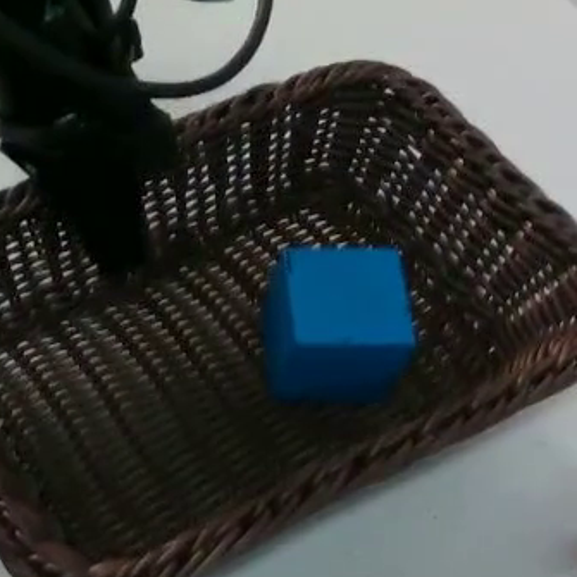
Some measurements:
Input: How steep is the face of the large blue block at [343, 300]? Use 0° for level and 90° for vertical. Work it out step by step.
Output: Normal (right, down, forward): [0.21, -0.61, -0.77]
Up: [0.23, -0.63, -0.74]
Result: 2 degrees
